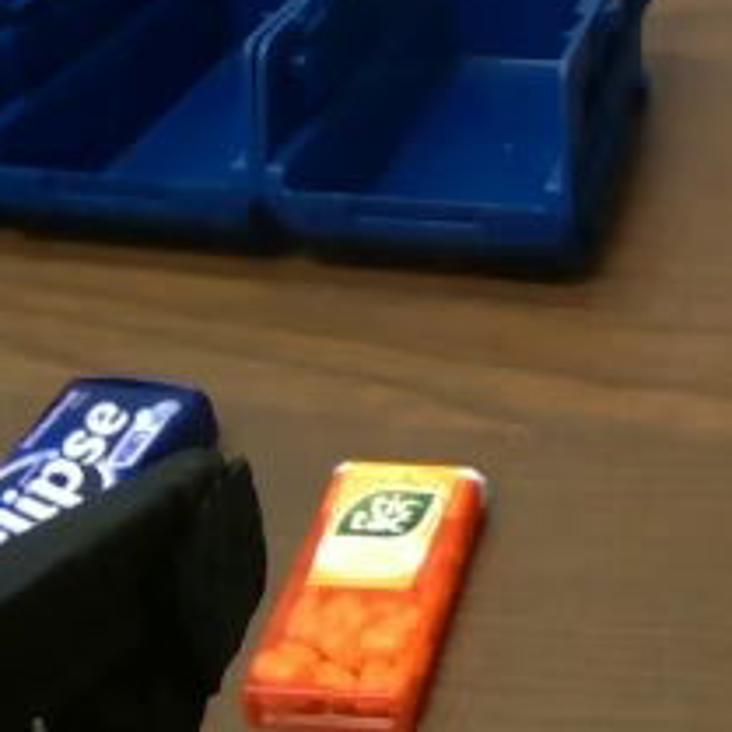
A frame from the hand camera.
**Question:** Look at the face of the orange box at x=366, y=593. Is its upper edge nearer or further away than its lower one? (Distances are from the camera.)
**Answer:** Further away

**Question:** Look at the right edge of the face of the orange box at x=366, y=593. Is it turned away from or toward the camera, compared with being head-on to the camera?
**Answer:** Toward the camera

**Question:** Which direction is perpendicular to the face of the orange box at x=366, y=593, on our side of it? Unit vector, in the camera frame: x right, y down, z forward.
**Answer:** [-0.14, -0.73, -0.67]

